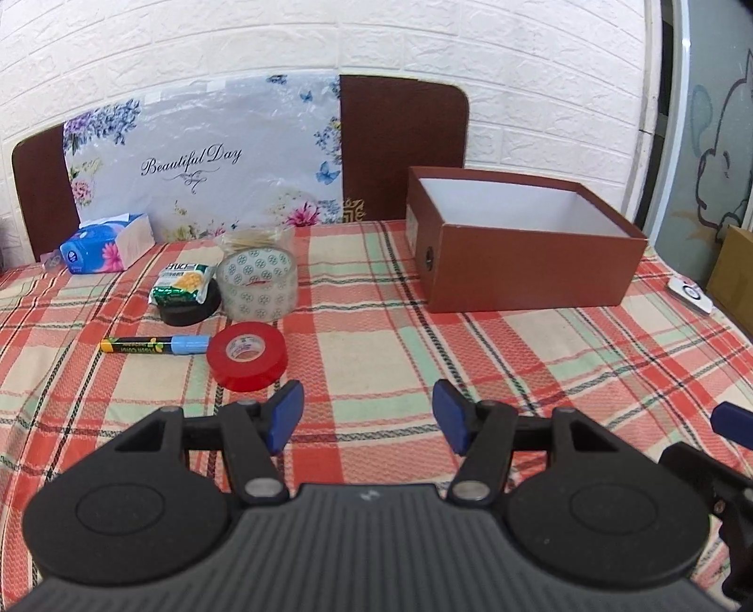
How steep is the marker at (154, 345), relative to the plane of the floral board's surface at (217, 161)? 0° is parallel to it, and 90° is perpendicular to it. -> 6 degrees.
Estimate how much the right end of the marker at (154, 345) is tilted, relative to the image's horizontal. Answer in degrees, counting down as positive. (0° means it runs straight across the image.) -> 0
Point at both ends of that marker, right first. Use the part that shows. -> (211, 345) and (99, 345)
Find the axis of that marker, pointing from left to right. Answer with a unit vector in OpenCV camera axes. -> (1.00, -0.04, 0.09)
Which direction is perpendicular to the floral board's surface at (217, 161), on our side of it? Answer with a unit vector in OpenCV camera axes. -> (0.21, 0.54, -0.82)
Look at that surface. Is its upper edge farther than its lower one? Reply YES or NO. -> NO
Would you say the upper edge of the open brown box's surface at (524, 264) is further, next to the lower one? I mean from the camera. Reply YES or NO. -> NO
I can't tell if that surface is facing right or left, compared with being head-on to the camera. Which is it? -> Right.
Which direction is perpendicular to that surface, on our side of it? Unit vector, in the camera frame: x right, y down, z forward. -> (0.08, 0.68, -0.73)
